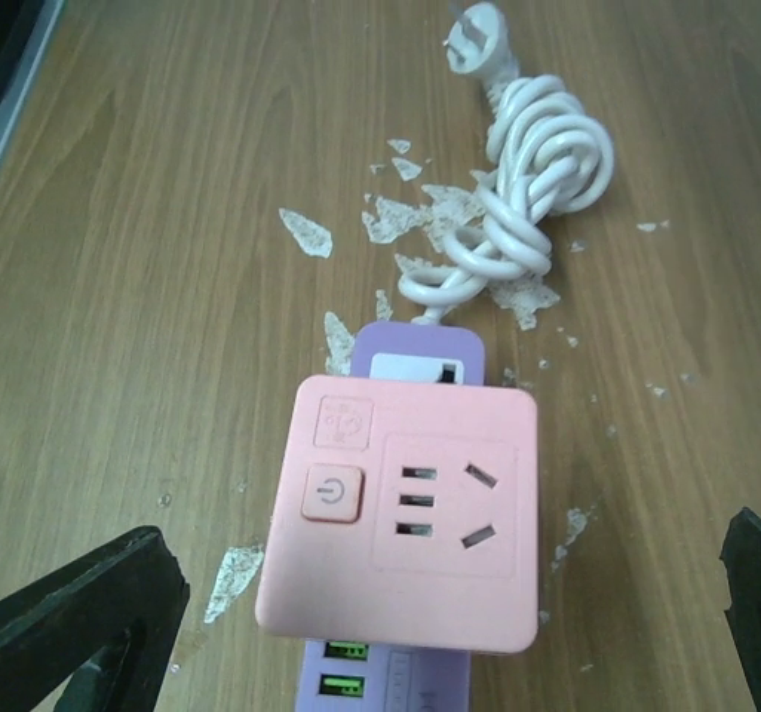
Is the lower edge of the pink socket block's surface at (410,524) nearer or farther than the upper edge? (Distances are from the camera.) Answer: nearer
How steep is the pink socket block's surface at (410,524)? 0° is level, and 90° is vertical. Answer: 2 degrees
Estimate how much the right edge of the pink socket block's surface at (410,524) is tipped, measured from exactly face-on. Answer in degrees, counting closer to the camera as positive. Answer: 1
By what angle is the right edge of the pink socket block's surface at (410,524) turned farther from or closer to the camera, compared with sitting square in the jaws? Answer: 3 degrees farther from the camera
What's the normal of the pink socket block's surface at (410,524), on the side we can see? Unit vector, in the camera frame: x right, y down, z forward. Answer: (-0.06, -0.45, -0.89)
